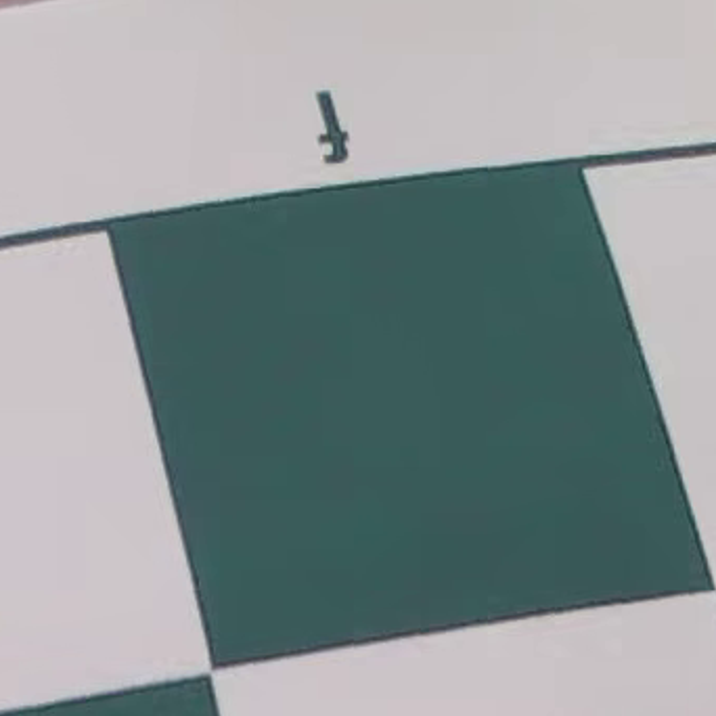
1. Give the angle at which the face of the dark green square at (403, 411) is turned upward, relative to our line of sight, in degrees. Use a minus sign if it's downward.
24
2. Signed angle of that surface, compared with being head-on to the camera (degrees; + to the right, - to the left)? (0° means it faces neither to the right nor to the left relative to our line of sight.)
7
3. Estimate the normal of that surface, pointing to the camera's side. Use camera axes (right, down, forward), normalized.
[0.10, -0.43, -0.90]
